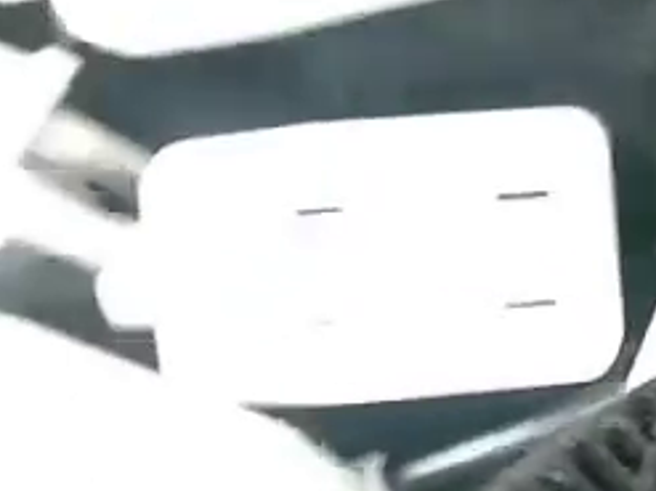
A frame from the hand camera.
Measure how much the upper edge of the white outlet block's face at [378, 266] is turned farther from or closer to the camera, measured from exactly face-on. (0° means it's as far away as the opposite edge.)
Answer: 8° closer to the camera
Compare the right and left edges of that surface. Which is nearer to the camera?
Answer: The right edge
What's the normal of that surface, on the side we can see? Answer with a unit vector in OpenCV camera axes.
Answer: (-0.38, 0.11, -0.92)
